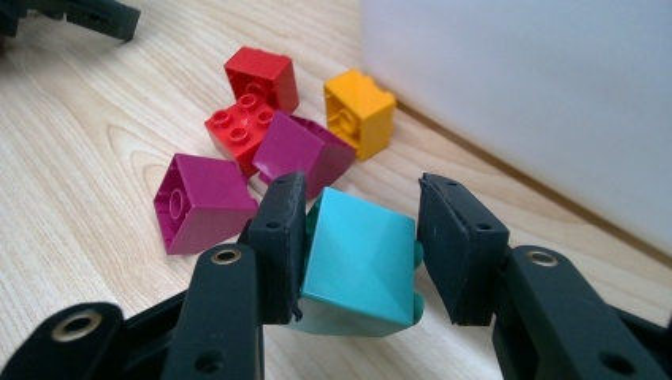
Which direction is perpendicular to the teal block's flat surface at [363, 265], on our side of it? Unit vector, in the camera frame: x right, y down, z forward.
(0.24, -0.59, -0.77)
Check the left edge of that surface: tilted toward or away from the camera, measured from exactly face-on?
toward
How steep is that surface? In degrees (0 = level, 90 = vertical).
17°
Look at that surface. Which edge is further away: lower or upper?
upper
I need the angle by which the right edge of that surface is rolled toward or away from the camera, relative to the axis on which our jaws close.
away by 14°
